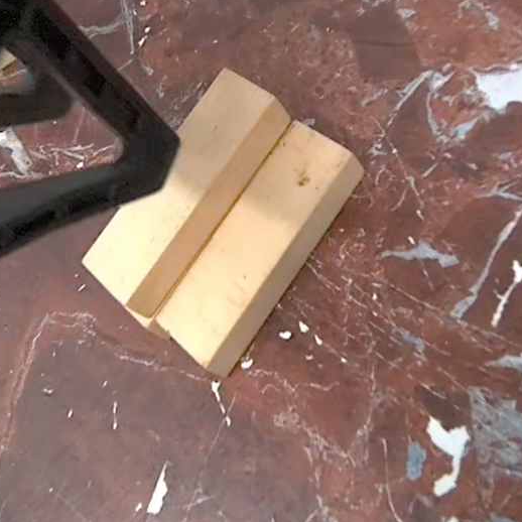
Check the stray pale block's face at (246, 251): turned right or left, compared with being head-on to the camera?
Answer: left
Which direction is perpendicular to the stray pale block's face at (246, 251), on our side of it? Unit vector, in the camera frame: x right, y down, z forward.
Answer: [-0.40, -0.32, -0.86]
